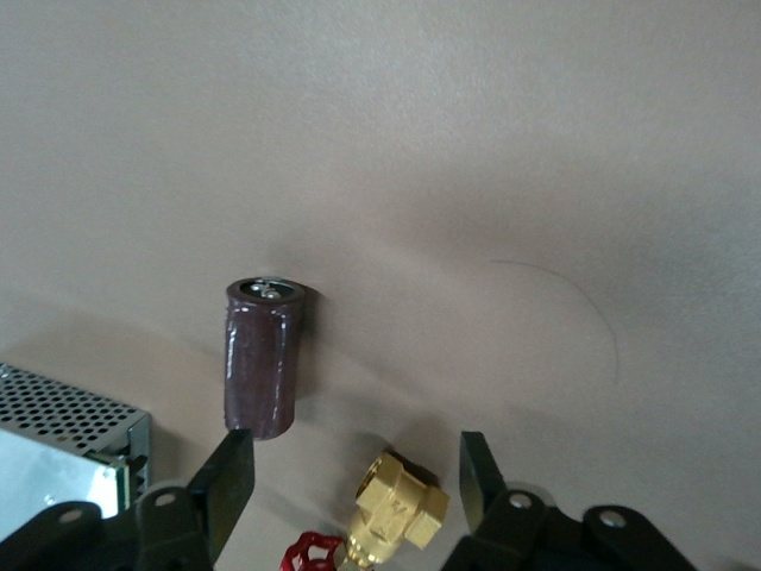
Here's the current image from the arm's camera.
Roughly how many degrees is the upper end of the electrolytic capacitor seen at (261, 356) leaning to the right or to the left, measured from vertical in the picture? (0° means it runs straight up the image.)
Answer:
To the right by 1°.
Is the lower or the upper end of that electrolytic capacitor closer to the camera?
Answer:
The upper end.
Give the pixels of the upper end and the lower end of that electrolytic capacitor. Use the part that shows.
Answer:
(263, 277) and (259, 439)
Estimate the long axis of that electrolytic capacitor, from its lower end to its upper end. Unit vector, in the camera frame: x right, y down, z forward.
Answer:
[0.10, -0.95, -0.31]
